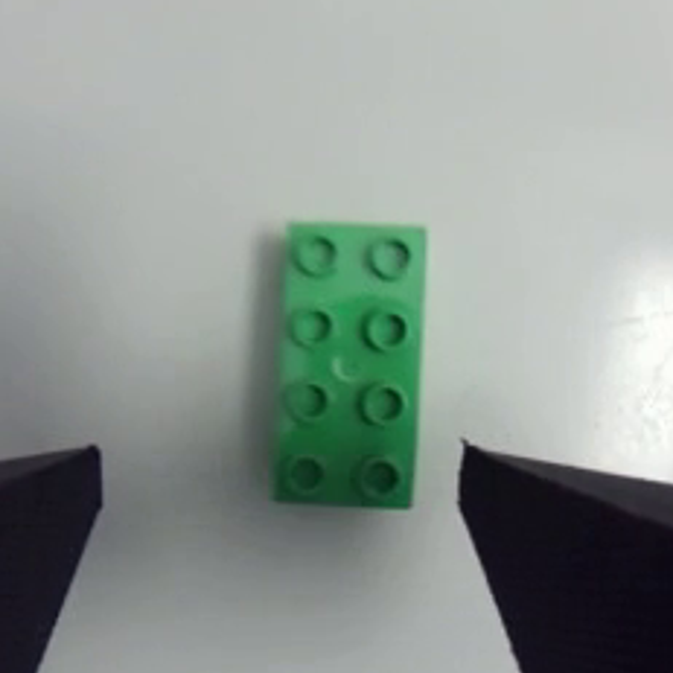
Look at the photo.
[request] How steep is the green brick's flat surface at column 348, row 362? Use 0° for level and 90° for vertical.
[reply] 3 deg.
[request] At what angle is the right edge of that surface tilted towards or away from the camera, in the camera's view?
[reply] 0 deg.
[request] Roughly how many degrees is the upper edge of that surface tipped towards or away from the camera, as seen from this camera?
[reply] 2 deg away from the camera.
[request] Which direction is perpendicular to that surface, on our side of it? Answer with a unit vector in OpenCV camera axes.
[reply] x=-0.01, y=-0.07, z=-1.00
